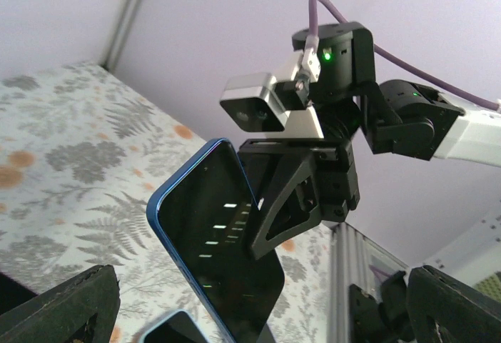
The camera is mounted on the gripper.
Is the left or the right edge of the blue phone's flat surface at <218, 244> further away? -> Right
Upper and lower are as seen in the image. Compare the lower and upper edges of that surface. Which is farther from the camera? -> Lower
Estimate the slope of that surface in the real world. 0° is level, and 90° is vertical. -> 47 deg
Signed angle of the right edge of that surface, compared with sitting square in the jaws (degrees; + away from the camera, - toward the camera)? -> 54
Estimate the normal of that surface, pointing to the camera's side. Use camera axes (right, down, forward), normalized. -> [0.78, 0.08, -0.62]
